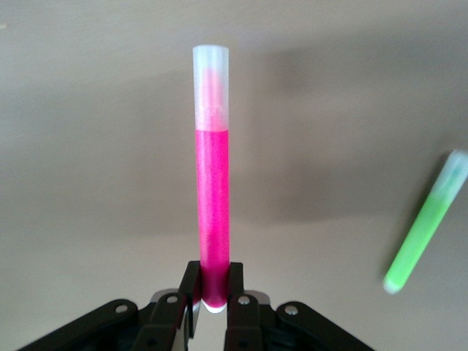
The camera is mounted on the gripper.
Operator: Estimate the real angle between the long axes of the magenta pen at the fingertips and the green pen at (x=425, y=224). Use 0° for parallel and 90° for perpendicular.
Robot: 14°
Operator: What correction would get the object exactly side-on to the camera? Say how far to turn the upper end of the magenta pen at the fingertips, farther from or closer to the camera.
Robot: turn it farther from the camera by 18°
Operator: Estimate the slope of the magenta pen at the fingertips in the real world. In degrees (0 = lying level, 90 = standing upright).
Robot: 12°
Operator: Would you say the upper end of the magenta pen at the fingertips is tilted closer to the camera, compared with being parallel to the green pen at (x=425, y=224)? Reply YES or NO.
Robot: NO
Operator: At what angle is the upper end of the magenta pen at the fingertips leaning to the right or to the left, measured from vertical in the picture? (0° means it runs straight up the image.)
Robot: to the left by 1°
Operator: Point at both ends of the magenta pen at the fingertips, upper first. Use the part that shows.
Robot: (x=211, y=45) and (x=215, y=312)
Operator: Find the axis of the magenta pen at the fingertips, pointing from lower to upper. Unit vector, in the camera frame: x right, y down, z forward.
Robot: [0.00, -0.97, -0.24]
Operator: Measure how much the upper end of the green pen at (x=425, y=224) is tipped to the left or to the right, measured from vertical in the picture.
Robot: to the right by 28°
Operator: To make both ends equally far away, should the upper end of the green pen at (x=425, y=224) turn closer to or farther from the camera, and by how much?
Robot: turn it farther from the camera by 27°
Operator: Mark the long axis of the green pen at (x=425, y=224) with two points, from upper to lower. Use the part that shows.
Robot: (x=463, y=150) and (x=388, y=293)
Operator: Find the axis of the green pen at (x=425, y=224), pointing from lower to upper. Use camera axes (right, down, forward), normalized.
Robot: [0.12, -0.88, -0.45]
